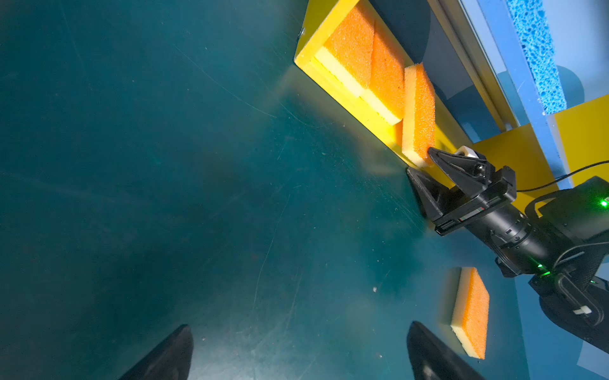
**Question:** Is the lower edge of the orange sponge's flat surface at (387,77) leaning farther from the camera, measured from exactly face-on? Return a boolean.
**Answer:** False

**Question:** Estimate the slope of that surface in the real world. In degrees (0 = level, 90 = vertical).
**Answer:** 1 degree

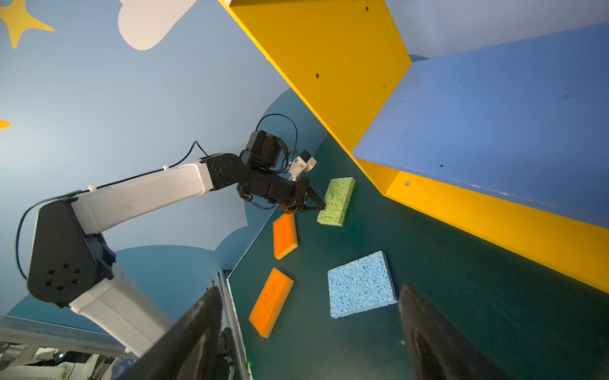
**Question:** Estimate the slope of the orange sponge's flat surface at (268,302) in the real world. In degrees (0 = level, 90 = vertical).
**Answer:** 2 degrees

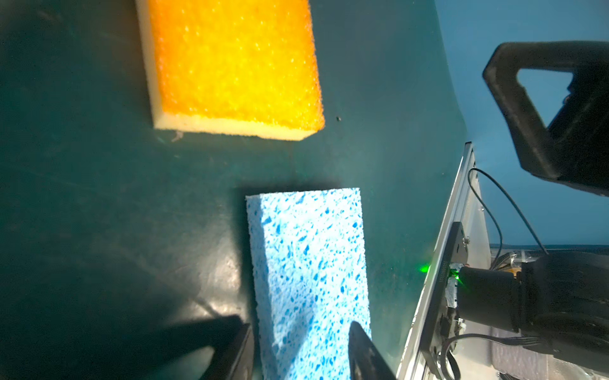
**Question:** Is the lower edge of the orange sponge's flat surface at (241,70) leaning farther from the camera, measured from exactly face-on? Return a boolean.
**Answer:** False

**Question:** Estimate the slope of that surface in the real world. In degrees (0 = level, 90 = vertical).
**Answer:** 1 degree

